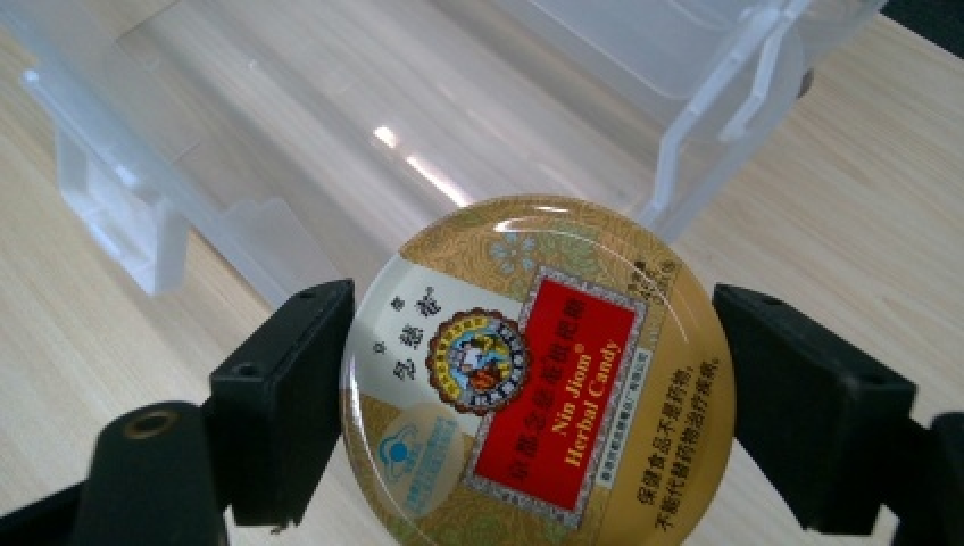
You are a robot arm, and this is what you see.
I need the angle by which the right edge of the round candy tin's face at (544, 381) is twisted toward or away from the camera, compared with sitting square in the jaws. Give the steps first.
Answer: Normal (right, down, forward): (0.03, -0.18, -0.98)
Line between the fingertips: (1.00, 0.01, 0.01)
Result: 1° away
